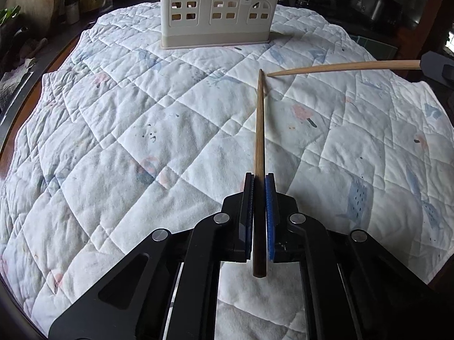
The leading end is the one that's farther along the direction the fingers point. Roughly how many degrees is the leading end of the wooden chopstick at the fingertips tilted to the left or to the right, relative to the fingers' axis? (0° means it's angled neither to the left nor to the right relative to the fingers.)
1 degree to the right

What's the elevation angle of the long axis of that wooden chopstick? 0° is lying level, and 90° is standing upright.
11 degrees

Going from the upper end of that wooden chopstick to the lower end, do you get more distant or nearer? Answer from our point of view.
nearer

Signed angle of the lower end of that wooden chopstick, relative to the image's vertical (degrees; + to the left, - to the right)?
0

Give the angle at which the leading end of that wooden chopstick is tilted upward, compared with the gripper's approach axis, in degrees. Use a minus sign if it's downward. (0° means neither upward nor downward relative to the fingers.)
21

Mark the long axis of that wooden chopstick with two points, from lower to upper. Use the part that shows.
[258, 277] and [260, 69]

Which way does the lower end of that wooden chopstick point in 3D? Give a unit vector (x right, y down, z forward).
(-0.13, 0.74, -0.66)

